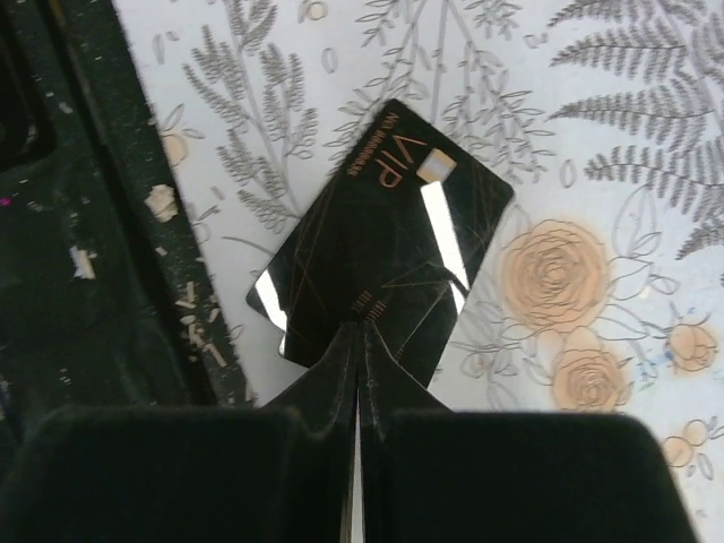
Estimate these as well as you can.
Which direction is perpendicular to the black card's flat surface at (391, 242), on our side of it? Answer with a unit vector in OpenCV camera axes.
x=0.02, y=0.06, z=-1.00
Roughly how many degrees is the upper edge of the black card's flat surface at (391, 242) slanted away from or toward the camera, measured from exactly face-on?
0 deg
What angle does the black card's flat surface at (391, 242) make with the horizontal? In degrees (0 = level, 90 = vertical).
1 deg
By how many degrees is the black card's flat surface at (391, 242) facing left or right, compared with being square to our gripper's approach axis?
right by 1 deg
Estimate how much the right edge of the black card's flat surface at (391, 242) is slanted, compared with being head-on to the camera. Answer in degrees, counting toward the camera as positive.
-5
